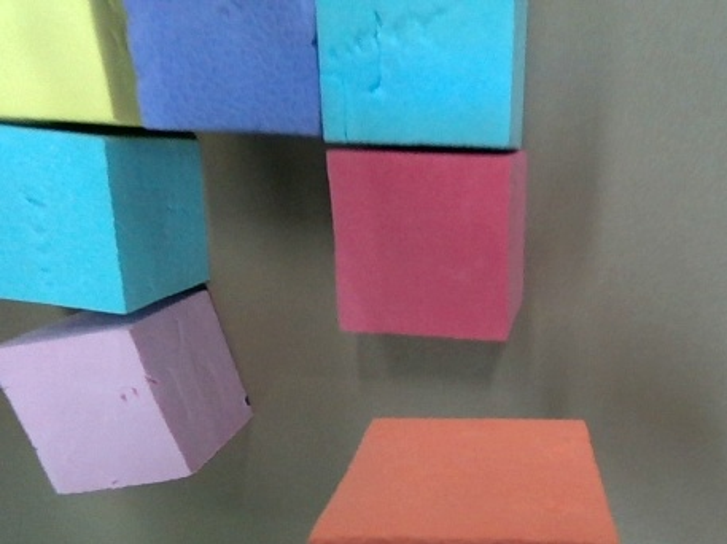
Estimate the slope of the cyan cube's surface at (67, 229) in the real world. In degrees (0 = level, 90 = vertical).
4 deg
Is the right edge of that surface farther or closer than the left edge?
closer
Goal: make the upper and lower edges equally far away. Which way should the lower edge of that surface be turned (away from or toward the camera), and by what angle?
turn it 11 deg toward the camera
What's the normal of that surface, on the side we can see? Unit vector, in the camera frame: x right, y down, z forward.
(-0.25, 0.18, -0.95)
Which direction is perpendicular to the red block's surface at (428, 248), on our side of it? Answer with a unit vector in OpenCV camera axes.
(-0.31, 0.20, -0.93)
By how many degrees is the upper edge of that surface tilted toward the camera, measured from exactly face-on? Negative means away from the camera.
10
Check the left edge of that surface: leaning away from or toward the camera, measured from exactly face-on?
away
